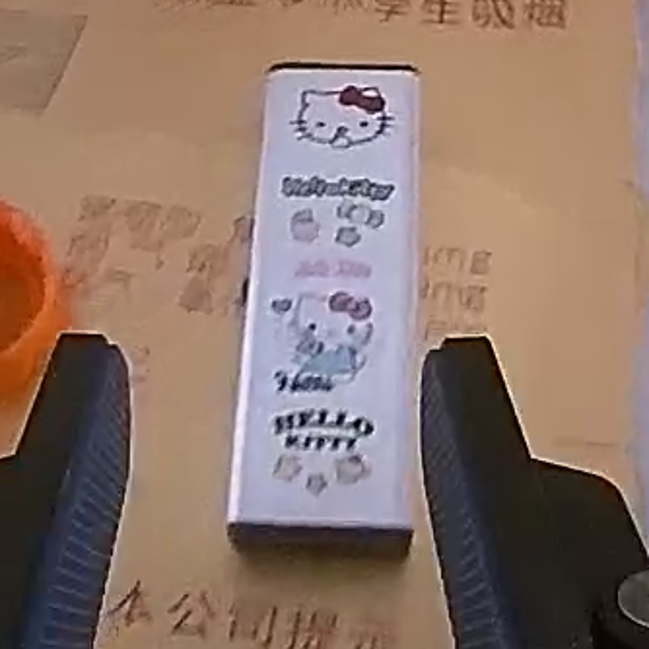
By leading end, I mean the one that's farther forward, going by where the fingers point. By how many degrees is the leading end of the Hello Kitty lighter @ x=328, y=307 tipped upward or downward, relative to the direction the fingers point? 37 degrees upward
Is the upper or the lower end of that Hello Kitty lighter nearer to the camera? the lower end
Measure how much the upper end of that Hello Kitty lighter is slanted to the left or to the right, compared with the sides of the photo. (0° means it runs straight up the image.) 2 degrees to the right
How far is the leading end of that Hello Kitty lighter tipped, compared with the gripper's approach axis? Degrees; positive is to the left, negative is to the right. -3
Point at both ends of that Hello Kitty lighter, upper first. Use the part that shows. x=335, y=64 and x=319, y=549
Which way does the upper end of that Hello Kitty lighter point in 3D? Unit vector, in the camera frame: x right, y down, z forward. (0.03, -0.90, 0.44)
